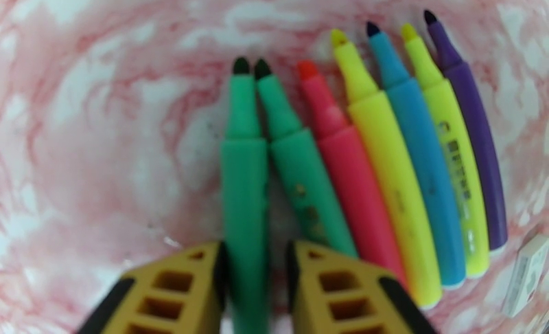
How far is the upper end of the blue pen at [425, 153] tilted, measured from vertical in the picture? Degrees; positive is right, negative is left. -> -18
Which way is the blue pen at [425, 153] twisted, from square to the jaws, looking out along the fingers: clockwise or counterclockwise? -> counterclockwise
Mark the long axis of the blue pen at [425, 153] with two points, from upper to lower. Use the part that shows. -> [368, 22] and [456, 287]
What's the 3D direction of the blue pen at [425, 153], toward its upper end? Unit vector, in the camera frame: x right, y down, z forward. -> (-0.39, -0.92, -0.06)
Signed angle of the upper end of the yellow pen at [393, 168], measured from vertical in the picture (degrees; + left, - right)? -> 19
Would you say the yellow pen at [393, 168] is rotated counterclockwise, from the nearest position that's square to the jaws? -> yep
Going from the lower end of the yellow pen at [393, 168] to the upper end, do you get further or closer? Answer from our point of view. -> closer
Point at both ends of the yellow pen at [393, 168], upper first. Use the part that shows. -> [333, 30] and [430, 307]
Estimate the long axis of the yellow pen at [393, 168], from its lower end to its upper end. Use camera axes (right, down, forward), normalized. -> (-0.39, -0.92, -0.08)
